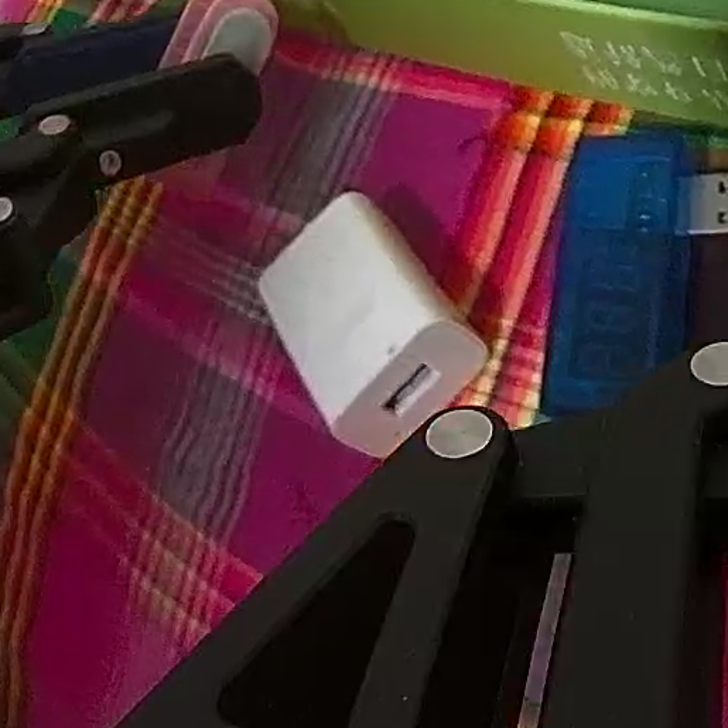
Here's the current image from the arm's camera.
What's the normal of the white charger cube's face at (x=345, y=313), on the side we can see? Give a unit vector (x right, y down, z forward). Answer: [-0.57, -0.37, -0.73]
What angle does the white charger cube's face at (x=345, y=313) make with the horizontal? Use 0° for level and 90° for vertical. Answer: 5 deg
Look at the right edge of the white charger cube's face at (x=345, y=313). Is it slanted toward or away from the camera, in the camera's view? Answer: toward the camera
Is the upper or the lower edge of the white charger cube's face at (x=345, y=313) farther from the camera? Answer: the upper edge
